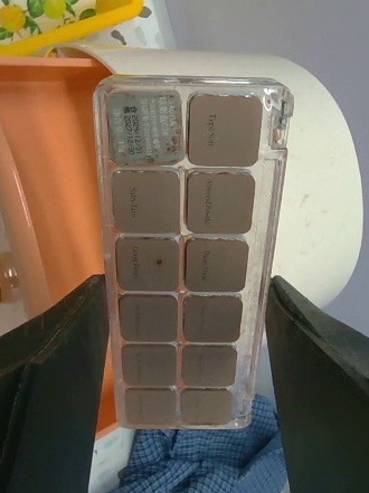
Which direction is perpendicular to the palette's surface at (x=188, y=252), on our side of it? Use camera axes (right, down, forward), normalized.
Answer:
[0.00, 0.50, -0.87]
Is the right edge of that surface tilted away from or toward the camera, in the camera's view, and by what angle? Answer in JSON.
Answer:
{"direction": "none", "degrees": 0}
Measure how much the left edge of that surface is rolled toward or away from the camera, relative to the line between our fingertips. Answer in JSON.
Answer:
{"direction": "toward", "degrees": 1}
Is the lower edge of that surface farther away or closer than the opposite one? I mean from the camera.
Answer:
Farther away.
